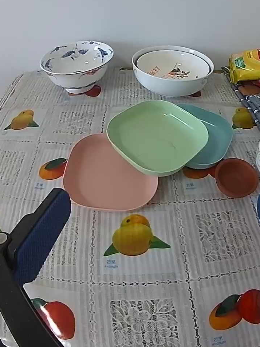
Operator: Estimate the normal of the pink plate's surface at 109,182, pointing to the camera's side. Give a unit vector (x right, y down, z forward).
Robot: x=-0.07, y=-0.51, z=-0.86
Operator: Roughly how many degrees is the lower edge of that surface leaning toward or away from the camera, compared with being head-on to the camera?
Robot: 29 deg toward
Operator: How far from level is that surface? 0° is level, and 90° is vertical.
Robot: 5 deg
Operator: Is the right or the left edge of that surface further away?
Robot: left
